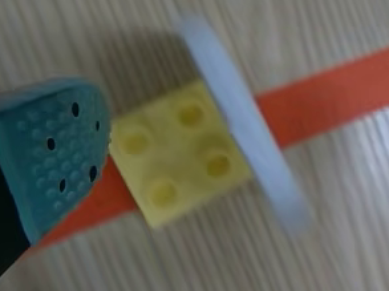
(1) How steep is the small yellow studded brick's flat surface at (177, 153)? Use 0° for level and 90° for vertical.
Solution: 4 degrees
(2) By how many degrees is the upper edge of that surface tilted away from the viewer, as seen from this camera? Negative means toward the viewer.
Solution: -7
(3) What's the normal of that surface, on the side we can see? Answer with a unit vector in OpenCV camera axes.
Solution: x=-0.02, y=0.10, z=-0.99
